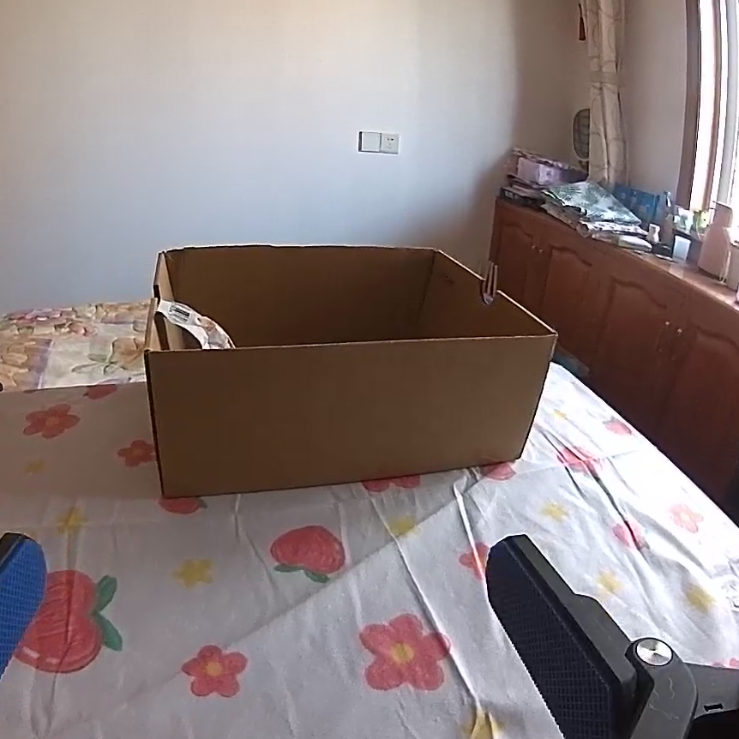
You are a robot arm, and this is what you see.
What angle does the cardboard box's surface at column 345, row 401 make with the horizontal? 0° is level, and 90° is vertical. 85°
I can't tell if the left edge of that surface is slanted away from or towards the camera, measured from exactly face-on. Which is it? towards the camera
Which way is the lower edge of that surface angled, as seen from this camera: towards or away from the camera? away from the camera
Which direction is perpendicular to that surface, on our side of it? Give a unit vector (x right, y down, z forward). (0.28, 0.50, -0.82)
